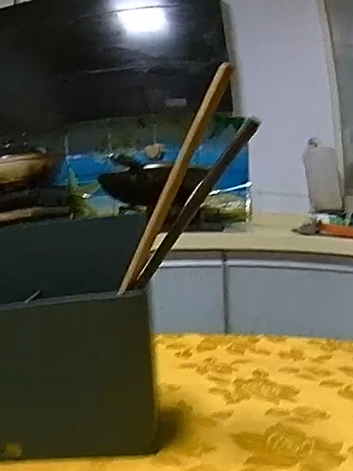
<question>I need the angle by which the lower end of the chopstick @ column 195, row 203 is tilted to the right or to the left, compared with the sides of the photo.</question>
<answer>to the left by 35°</answer>
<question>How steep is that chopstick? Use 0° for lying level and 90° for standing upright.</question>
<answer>54°</answer>
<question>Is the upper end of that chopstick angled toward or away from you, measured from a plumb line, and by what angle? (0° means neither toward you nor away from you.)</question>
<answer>toward me by 7°</answer>
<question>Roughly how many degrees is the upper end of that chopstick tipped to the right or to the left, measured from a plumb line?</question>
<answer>to the right by 36°</answer>
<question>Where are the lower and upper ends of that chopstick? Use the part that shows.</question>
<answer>column 135, row 291 and column 256, row 118</answer>
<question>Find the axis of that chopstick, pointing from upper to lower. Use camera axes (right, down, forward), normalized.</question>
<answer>x=-0.54, y=0.83, z=0.16</answer>
